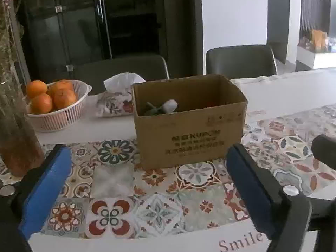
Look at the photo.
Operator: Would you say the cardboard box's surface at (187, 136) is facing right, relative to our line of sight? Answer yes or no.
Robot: Yes.
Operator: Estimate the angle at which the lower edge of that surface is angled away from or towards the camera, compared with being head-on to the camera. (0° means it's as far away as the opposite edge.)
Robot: 40° away from the camera.
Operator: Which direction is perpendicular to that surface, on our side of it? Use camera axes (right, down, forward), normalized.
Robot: [0.16, 0.59, -0.79]
